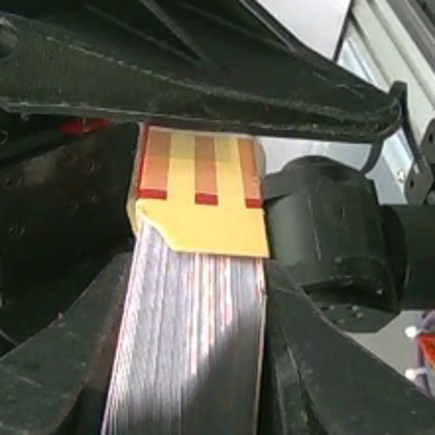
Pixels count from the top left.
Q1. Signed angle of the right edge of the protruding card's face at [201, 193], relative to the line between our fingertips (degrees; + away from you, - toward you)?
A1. 7

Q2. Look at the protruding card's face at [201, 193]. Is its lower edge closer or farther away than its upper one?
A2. closer

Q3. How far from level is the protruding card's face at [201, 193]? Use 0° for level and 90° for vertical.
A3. 89 degrees

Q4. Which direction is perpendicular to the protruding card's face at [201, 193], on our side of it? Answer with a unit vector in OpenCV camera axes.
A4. x=0.12, y=-0.89, z=-0.45

